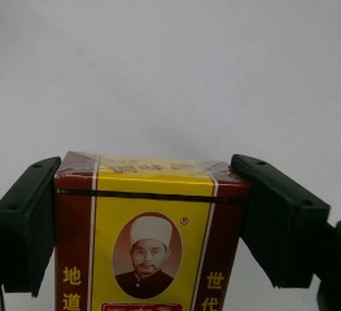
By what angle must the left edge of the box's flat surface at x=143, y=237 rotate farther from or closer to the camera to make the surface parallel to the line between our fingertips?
Turn it 2 deg farther from the camera.

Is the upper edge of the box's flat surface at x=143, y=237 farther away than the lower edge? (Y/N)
N

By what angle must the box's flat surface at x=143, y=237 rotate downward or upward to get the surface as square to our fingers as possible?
Turn it 5 deg downward.

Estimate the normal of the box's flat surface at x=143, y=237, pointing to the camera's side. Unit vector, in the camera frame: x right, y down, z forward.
(0.21, 0.22, -0.95)

